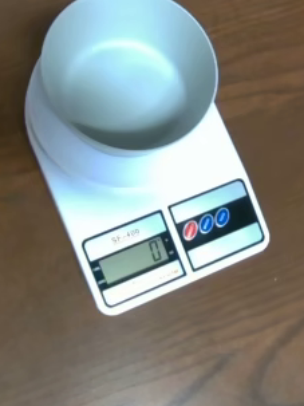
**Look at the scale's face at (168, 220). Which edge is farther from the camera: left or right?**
right

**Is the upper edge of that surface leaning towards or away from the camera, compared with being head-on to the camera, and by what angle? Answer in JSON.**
{"direction": "away", "degrees": 6}

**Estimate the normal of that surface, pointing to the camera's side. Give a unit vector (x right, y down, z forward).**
x=0.22, y=-0.13, z=-0.97

